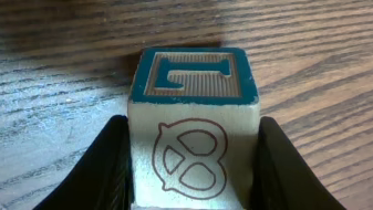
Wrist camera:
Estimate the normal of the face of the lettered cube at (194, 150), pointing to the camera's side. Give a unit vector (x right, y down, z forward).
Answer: [-0.01, 0.46, -0.89]
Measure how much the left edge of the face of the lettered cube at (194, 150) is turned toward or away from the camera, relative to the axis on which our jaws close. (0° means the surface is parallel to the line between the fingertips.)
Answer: 1 degree away
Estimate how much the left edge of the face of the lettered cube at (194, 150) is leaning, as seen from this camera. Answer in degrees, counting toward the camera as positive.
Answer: 0
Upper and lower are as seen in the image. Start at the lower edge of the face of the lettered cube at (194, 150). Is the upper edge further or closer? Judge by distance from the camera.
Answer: Closer
